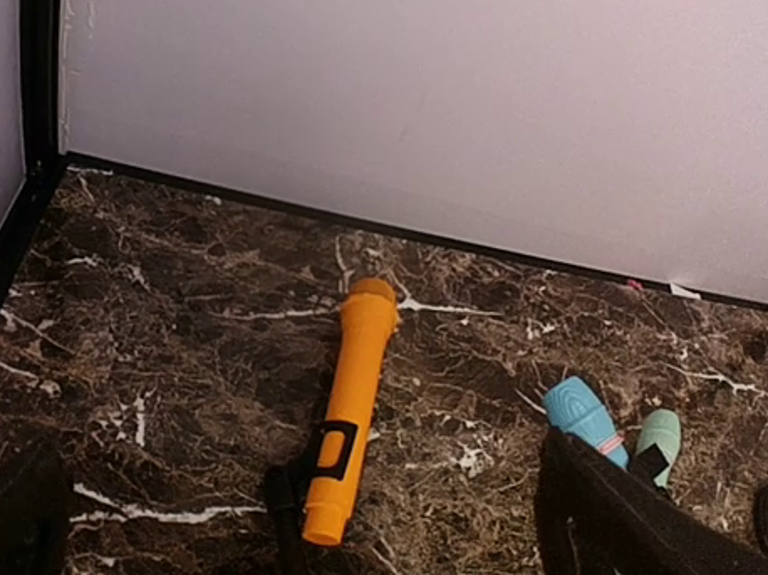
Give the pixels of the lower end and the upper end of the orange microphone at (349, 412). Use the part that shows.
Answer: (323, 545) and (372, 278)
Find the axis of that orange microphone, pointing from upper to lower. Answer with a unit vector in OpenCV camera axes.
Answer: x=-0.09, y=0.72, z=-0.69
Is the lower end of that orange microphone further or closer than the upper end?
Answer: closer
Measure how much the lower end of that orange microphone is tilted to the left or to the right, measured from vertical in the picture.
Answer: 10 degrees to the left
